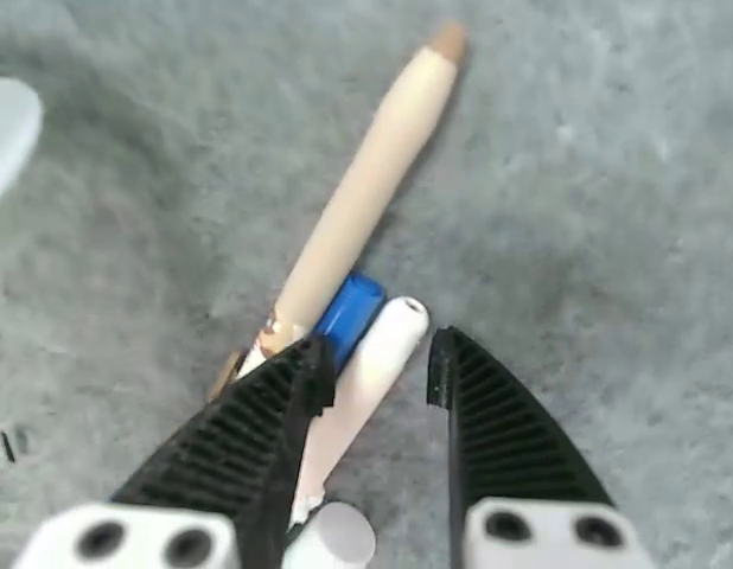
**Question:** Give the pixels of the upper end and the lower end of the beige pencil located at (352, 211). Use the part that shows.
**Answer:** (459, 25) and (252, 384)

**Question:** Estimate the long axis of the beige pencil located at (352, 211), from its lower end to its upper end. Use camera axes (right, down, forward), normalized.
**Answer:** (0.49, -0.77, -0.42)

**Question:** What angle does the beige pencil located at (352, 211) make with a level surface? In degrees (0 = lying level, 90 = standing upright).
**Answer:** 1 deg.

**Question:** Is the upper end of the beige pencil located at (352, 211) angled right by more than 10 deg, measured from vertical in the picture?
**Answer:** Yes.

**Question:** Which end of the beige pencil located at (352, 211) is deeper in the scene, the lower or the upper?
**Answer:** Lower.

